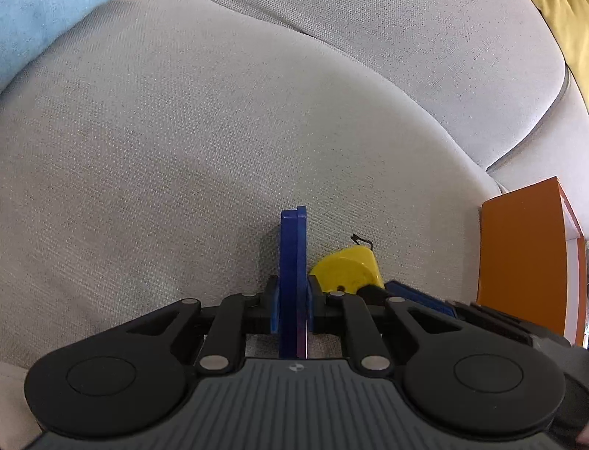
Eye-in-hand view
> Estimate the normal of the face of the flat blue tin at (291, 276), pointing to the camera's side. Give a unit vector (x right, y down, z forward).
(-0.05, -0.25, -0.97)
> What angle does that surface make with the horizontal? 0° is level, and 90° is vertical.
28°
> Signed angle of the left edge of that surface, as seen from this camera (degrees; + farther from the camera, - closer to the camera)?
3
